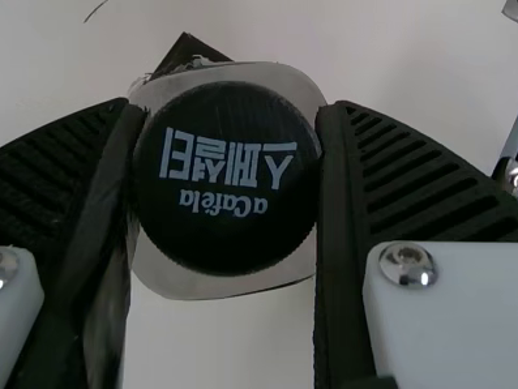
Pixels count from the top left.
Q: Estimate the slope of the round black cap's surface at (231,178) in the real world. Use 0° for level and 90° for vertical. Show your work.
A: Normal (right, down, forward): x=0.05, y=0.08, z=-1.00
Up: x=0.08, y=0.01, z=-1.00
Result: 4°
